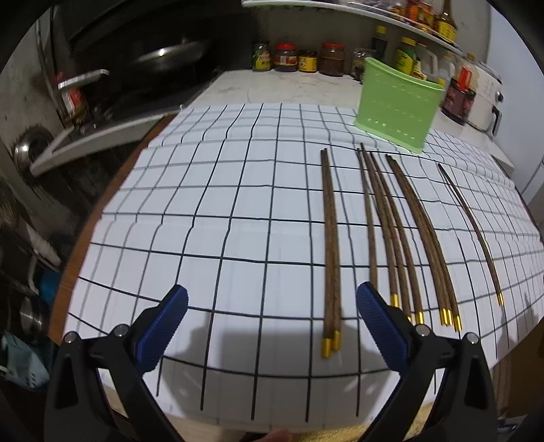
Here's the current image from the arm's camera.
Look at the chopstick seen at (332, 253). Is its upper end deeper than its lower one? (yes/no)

Yes

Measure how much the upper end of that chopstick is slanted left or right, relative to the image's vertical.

Left by 2 degrees

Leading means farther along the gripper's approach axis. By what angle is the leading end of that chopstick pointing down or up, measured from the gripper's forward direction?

Up by 40 degrees

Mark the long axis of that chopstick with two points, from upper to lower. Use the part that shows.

(323, 148) and (330, 358)

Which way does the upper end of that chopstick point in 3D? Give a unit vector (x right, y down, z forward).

[0.11, -0.79, 0.60]

